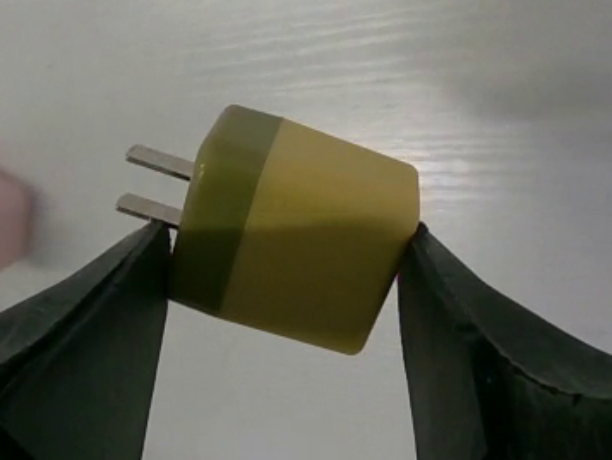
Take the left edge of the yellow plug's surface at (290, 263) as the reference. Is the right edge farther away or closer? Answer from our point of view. Closer
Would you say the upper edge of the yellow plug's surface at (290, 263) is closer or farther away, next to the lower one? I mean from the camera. Closer
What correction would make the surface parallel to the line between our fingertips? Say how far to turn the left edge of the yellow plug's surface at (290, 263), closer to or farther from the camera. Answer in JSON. {"turn": "closer", "degrees": 6}
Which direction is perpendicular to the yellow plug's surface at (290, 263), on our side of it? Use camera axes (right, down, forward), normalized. (-0.12, 0.46, -0.88)
